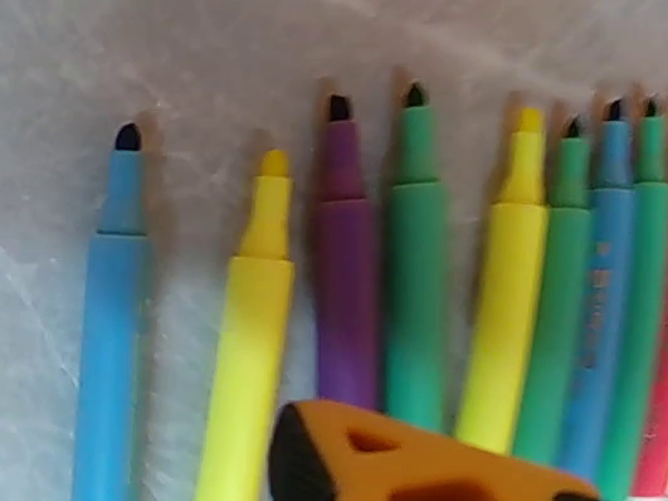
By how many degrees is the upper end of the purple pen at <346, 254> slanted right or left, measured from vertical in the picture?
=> Left by 3 deg
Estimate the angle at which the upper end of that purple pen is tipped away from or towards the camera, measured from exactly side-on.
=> Away by 4 deg
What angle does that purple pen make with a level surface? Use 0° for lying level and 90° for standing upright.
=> 5 deg
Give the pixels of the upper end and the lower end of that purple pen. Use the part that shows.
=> <335, 94> and <350, 412>
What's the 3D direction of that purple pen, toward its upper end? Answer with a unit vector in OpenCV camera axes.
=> x=-0.07, y=-1.00, z=0.07
